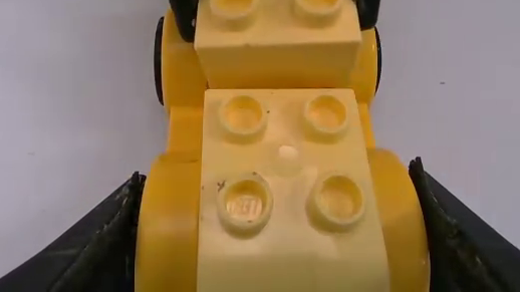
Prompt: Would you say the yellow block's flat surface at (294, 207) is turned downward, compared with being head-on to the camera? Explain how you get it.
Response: Normal (right, down, forward): [0.00, -0.41, -0.91]
Result: No

